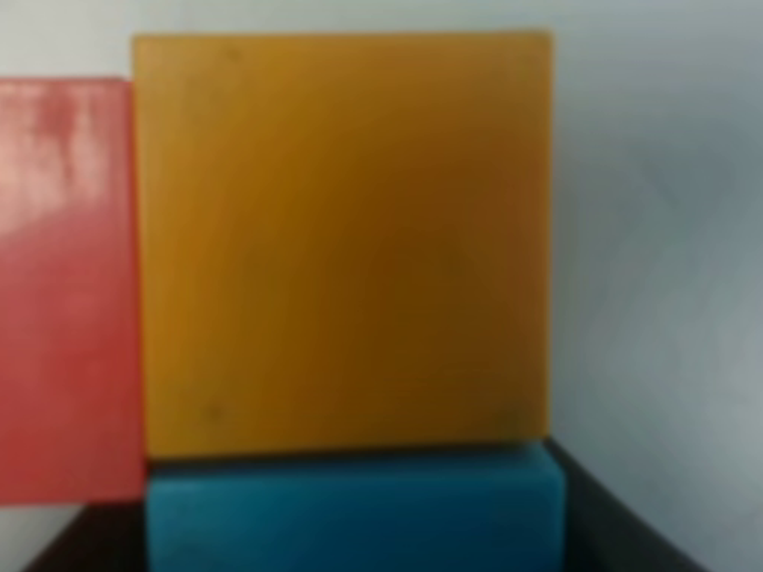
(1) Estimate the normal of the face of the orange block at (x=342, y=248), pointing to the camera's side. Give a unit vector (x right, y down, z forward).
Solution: [0.18, 0.08, -0.98]
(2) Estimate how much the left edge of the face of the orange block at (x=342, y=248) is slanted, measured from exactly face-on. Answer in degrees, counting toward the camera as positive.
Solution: 8
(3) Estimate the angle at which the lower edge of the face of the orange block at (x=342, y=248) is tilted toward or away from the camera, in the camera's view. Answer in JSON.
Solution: {"direction": "away", "degrees": 2}
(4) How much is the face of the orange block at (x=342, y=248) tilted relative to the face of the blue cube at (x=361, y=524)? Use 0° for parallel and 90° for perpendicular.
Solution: 4 degrees.
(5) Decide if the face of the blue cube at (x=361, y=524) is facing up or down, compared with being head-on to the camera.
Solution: Down.
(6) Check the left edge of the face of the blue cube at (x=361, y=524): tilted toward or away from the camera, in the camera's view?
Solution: Toward.
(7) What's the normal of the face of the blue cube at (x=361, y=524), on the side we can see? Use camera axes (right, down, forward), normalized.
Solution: [0.16, 0.15, -0.98]
